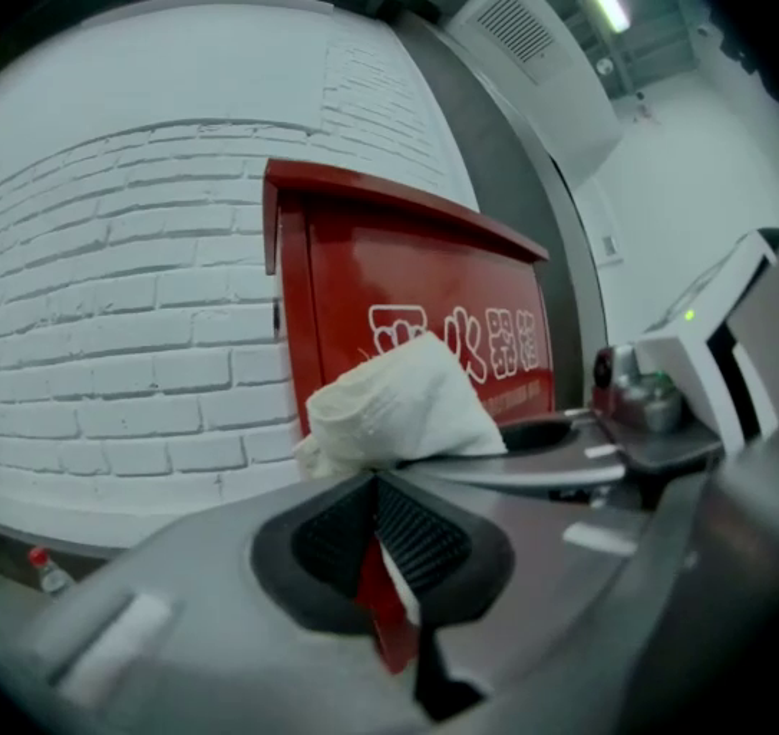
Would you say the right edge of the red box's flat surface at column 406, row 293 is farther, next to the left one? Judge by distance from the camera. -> Yep
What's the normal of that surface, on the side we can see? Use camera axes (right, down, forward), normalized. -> x=0.50, y=-0.04, z=-0.87
